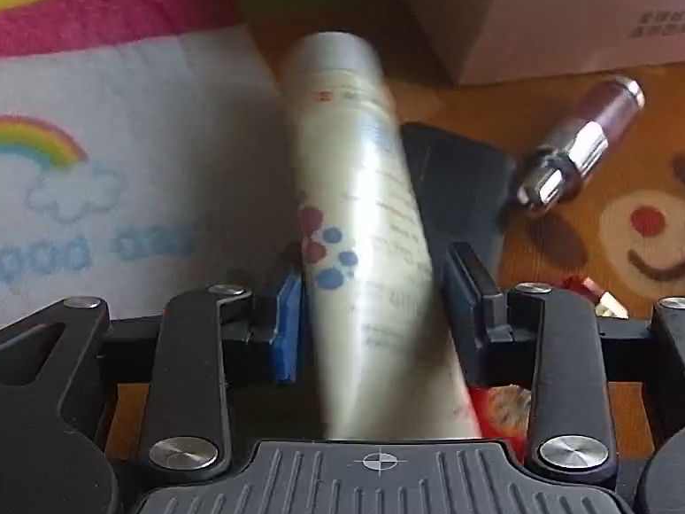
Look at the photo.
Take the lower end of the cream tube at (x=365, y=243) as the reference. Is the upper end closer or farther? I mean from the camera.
Farther
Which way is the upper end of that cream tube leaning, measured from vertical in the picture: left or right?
Left
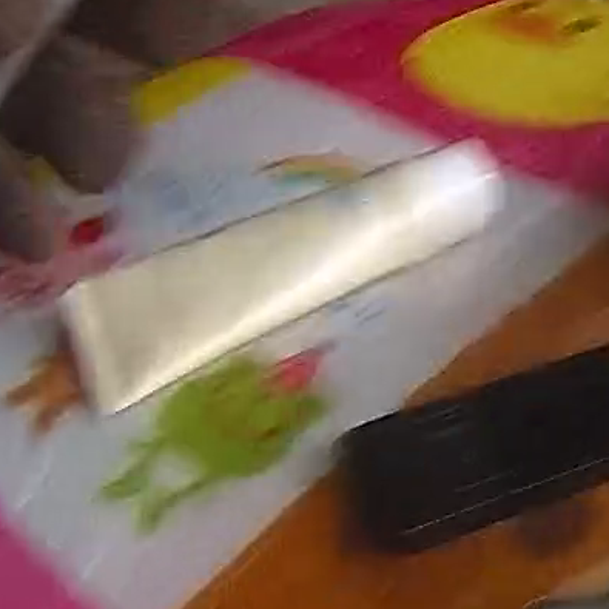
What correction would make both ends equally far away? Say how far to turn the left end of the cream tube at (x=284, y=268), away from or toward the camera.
Turn it 8° away from the camera
